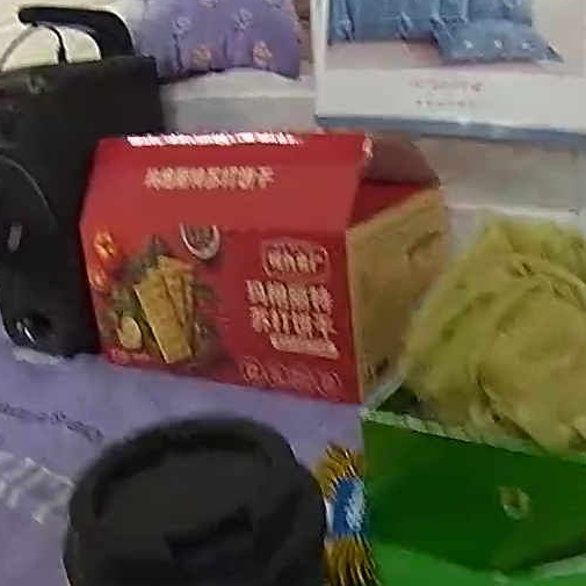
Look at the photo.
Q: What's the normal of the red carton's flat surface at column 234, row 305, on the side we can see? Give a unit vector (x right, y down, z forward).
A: [-0.57, 0.32, -0.76]
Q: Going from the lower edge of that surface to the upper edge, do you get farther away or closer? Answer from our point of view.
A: Closer
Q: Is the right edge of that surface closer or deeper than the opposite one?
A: Closer
